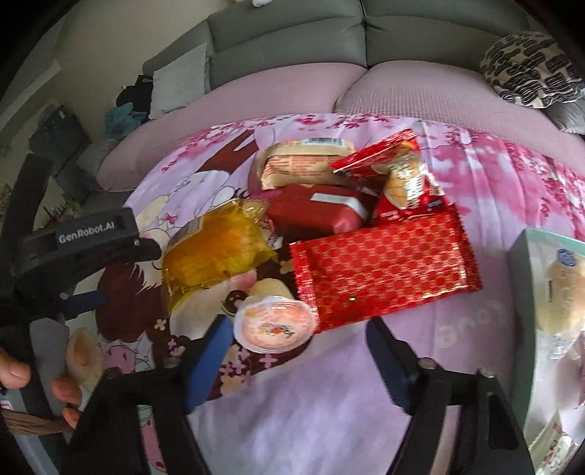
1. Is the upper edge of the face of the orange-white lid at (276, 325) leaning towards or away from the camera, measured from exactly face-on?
towards the camera
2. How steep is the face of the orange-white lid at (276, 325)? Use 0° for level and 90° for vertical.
65 degrees
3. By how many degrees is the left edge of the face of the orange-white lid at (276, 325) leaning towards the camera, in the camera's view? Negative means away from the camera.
8
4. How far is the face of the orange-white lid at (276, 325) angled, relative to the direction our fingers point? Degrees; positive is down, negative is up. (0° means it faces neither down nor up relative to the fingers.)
13
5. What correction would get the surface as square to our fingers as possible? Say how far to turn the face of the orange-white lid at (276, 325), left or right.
turn it left by 10 degrees
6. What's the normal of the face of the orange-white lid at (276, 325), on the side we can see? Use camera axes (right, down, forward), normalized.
[0.15, 0.39, -0.91]
